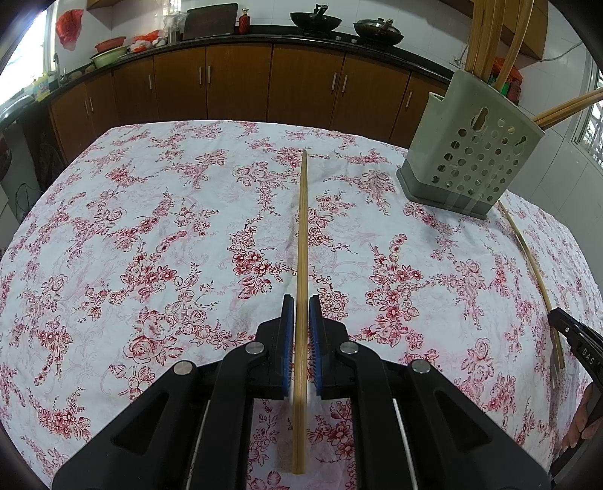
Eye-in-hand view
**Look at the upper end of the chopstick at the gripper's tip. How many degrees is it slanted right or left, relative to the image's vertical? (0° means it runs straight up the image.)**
right by 1°

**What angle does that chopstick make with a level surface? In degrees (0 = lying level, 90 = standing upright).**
1°

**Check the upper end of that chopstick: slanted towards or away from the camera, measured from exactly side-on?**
away

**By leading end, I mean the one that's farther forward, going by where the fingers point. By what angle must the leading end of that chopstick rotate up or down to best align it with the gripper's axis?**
turn it down by 37°

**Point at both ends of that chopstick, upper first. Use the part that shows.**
<304, 150> and <298, 474>

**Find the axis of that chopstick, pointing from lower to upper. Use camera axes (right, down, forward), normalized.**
[0.02, -0.79, 0.61]

